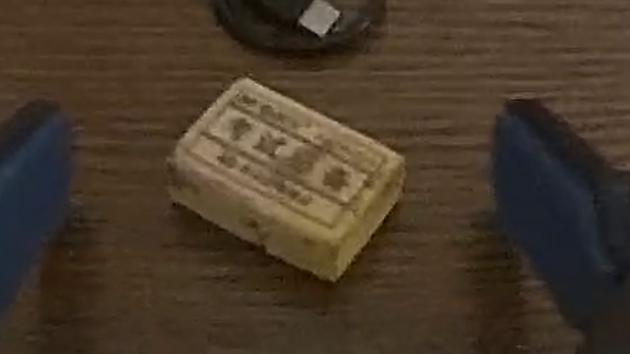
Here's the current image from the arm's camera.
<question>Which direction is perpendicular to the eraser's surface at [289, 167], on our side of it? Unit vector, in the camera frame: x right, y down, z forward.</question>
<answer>(0.03, -0.60, -0.80)</answer>
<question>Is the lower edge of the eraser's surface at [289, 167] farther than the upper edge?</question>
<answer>no</answer>
